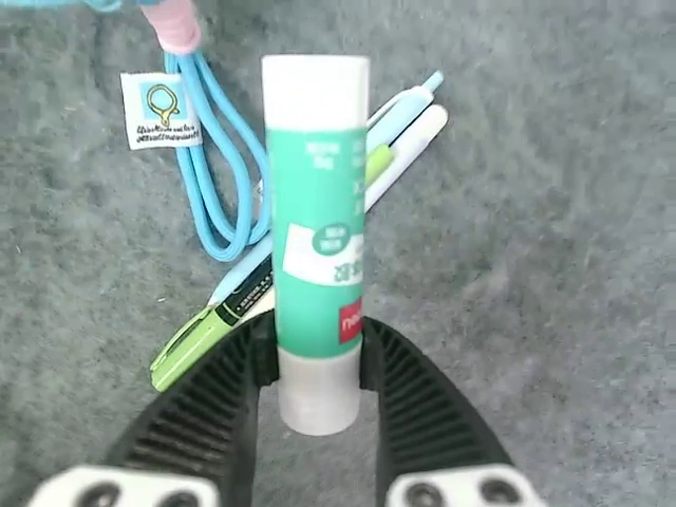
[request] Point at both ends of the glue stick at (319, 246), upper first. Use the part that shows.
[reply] (319, 55) and (318, 435)
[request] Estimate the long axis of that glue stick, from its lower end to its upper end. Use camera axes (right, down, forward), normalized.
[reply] x=0.02, y=-0.91, z=-0.41
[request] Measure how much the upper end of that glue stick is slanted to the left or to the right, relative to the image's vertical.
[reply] 0 degrees.
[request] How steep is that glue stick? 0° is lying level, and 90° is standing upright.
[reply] 18 degrees.
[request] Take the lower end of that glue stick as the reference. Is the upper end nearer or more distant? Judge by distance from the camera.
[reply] Nearer.
